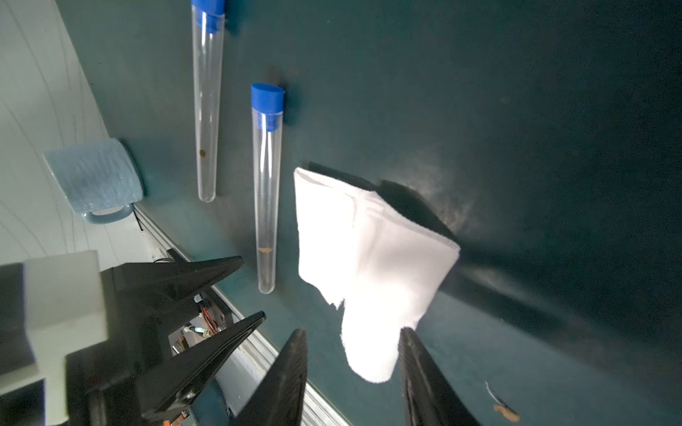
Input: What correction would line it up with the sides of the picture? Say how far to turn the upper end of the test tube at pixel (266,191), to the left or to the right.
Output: turn it 1° left
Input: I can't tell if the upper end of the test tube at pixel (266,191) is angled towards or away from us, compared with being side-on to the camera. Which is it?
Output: towards
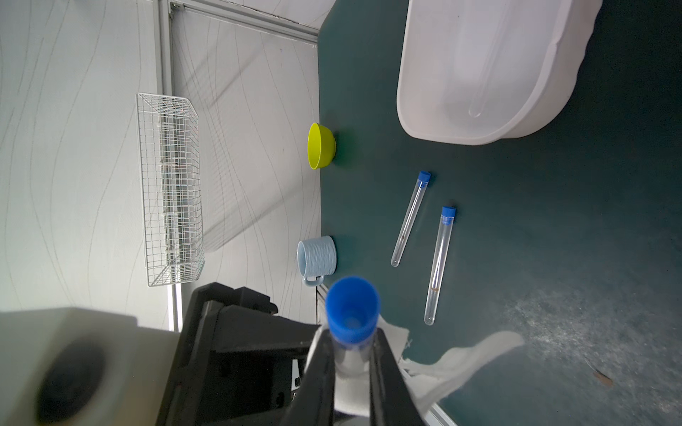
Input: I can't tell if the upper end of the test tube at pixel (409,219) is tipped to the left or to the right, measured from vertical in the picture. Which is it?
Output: right
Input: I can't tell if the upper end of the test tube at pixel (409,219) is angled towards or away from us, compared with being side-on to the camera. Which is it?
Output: towards
